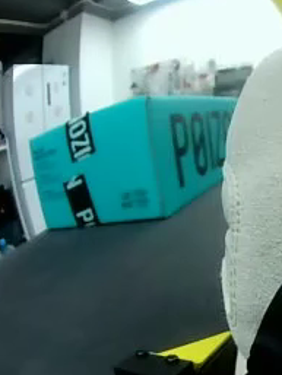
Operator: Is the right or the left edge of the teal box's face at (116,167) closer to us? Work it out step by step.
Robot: Normal (right, down, forward): [-0.54, 0.27, -0.79]
Result: the right edge
